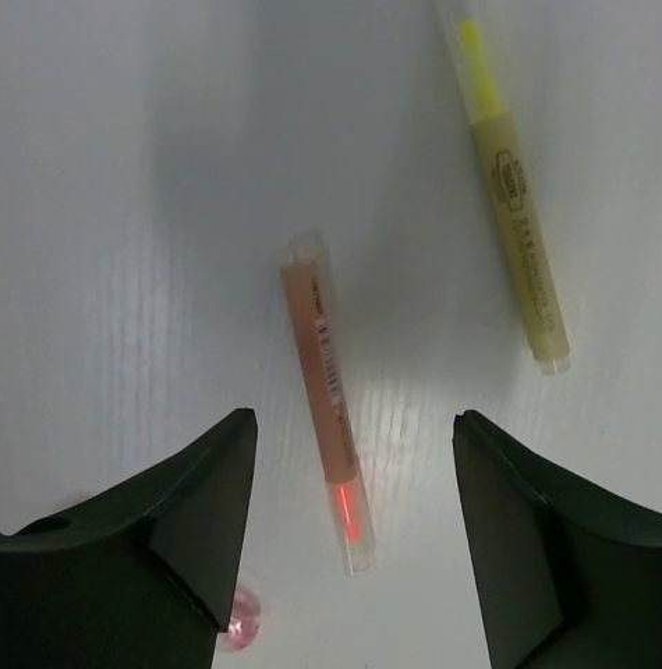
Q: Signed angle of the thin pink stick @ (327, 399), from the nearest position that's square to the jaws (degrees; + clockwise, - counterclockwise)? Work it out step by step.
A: Ends: upper (295, 234); lower (361, 571)
Axis, lower to upper (right, down, forward): [-0.17, -0.94, -0.30]
Fingers: [0.03, -0.75, 0.66]
Result: -10
